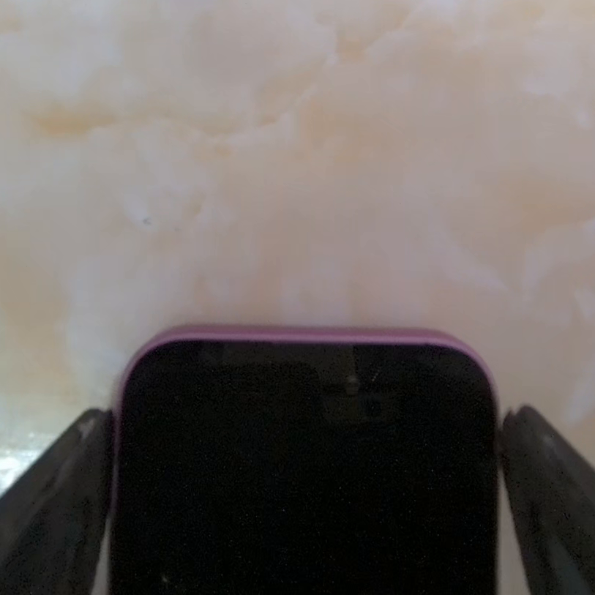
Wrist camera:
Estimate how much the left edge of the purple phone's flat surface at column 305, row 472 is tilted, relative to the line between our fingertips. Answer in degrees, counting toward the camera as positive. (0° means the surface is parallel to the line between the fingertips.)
4
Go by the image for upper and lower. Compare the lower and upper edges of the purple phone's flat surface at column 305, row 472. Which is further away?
lower
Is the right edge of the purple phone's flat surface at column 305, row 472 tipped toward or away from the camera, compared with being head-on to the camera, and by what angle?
away by 4 deg
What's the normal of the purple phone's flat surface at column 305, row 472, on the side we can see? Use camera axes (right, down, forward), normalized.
[0.04, 0.13, -0.99]
